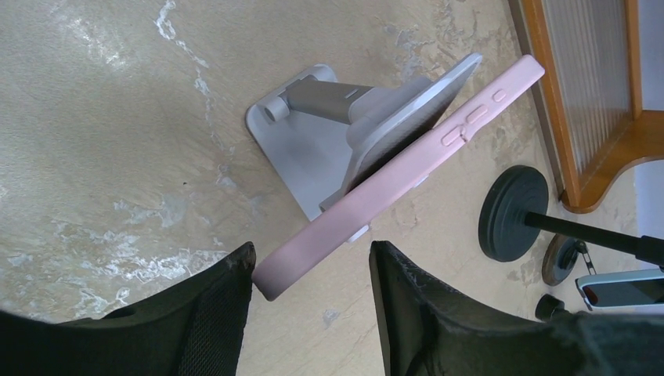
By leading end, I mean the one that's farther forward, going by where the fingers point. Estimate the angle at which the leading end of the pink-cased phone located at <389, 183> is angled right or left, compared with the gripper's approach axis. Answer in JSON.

{"direction": "right", "degrees": 51}

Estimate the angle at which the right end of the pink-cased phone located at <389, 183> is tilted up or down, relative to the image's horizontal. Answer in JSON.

{"direction": "up", "degrees": 39}

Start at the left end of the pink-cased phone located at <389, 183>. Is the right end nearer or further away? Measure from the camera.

further away

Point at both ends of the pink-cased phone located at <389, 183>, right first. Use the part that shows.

<538, 63> and <258, 288>

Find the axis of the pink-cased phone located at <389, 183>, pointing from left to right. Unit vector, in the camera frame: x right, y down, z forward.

x=0.77, y=-0.58, z=0.26

